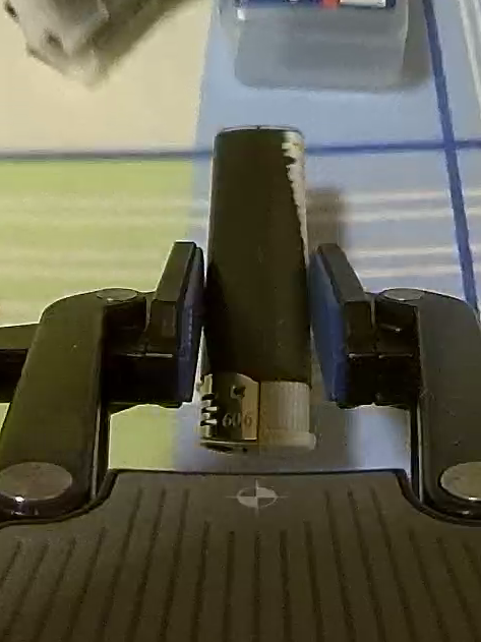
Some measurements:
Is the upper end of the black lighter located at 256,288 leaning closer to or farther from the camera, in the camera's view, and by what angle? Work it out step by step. Ends: upper 251,127; lower 260,449
Axis, lower to upper (right, down, forward): x=-0.01, y=-0.89, z=0.46
Result: Farther by 31°.
